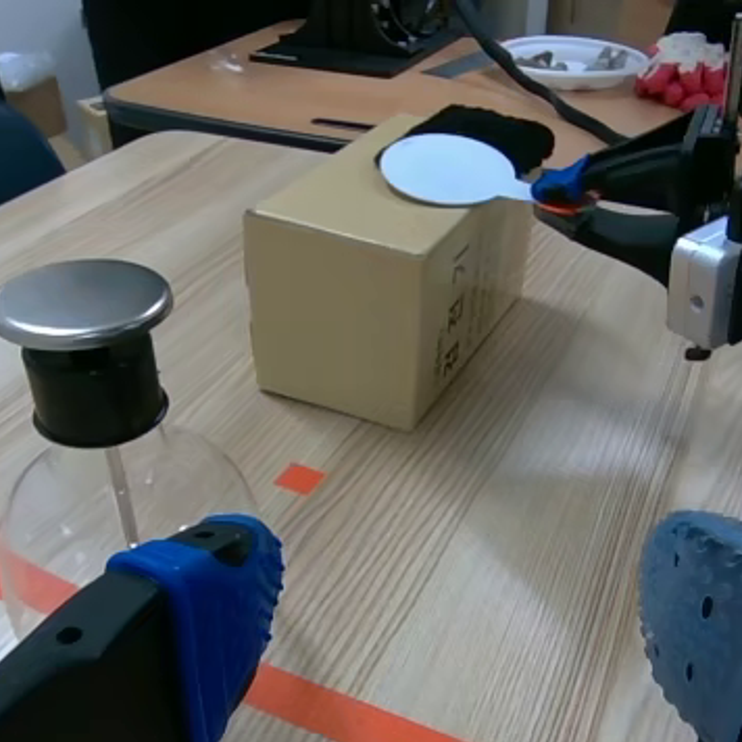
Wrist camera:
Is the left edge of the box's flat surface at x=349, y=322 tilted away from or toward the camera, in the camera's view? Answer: away
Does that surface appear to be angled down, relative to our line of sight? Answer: yep
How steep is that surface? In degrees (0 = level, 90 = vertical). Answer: 87°
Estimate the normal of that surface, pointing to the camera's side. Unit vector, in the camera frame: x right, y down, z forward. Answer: x=-0.46, y=0.44, z=-0.77
